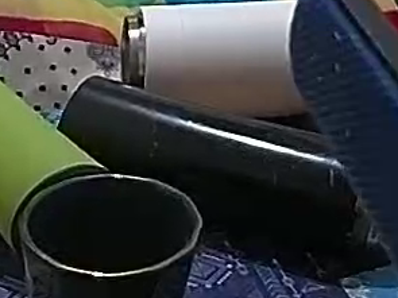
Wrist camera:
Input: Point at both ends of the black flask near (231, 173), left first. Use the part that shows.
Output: (72, 94) and (392, 244)
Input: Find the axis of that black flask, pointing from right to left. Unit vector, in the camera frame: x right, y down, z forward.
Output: x=-0.86, y=-0.45, z=0.24
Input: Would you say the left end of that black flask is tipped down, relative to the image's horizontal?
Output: no
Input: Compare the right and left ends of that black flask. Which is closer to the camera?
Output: right
